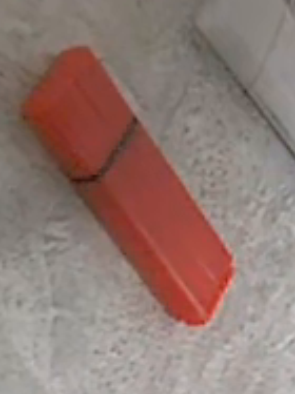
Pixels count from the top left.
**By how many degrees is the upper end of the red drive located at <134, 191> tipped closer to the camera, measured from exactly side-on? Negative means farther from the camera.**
26

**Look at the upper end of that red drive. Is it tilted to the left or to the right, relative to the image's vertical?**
left

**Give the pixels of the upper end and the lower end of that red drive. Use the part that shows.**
<48, 64> and <217, 314>

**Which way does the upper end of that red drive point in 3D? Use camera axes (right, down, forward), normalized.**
[-0.51, -0.73, -0.45]

